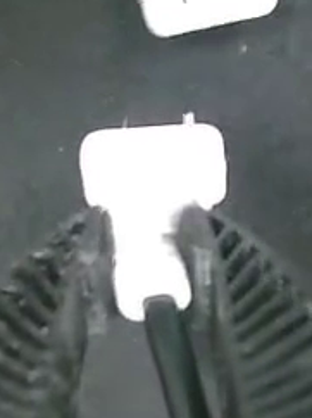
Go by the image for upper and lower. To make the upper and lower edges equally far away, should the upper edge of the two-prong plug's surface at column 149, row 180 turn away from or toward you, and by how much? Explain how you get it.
Normal (right, down, forward): [-0.08, -0.08, -0.99]
Result: turn it 7° toward me
